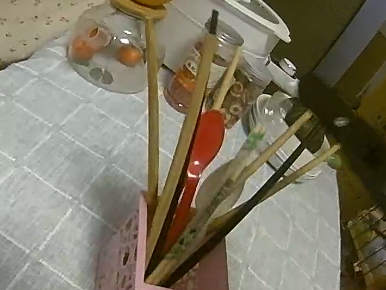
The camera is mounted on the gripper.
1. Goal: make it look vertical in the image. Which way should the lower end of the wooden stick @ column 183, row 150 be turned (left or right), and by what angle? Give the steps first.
Ends: lower column 144, row 266; upper column 210, row 33
Result: Turn it right by 16°.
